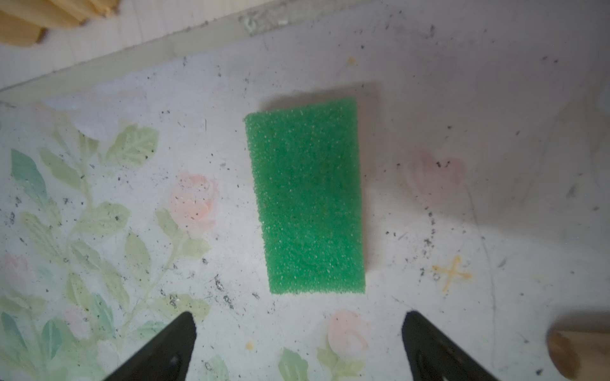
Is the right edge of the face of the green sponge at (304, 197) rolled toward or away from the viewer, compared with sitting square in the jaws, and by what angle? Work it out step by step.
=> Normal (right, down, forward): x=-0.11, y=0.14, z=-0.98
Line between the fingertips: x=1.00, y=0.00, z=0.04
Result: 8 degrees toward
